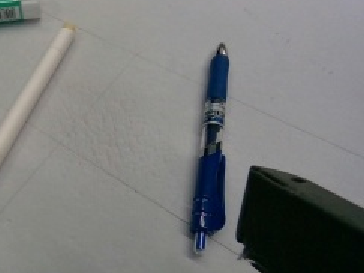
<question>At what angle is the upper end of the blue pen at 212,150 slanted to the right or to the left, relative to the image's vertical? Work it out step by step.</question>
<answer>Ends: upper 220,44; lower 203,254
Result: 4 degrees right</answer>
